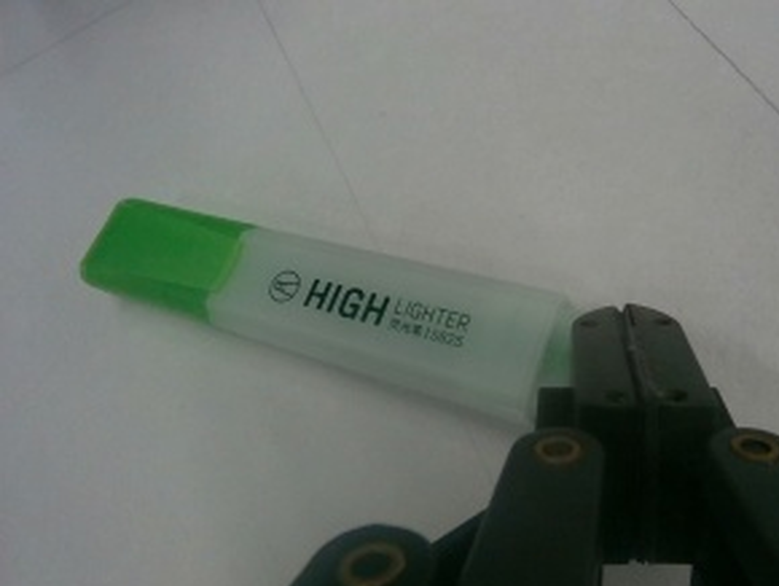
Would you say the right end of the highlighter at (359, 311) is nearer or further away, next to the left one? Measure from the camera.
Nearer.
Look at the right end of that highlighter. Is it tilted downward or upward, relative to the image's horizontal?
Downward.
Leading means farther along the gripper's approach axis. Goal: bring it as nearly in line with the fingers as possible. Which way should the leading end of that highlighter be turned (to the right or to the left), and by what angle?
Turn it to the right by 71 degrees.
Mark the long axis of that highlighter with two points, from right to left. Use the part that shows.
(568, 371) and (91, 234)
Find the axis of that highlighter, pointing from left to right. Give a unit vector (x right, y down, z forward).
[0.82, 0.23, -0.52]
